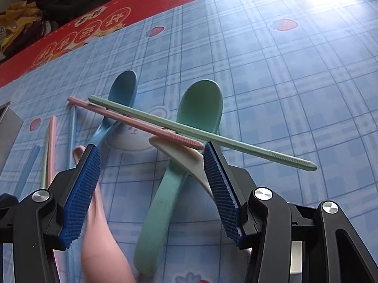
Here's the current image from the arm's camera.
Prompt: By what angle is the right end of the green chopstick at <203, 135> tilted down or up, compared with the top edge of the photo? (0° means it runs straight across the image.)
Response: 17° down

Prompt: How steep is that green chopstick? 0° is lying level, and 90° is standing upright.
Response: 2°

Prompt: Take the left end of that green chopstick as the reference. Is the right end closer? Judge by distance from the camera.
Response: Yes

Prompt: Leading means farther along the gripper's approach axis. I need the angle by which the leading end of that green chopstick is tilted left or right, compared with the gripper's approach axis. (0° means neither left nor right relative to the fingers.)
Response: 47° left

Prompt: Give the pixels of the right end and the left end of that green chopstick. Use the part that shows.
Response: <317, 168> and <88, 97>

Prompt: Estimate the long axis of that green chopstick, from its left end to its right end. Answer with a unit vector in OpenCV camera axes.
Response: (0.82, 0.29, -0.49)

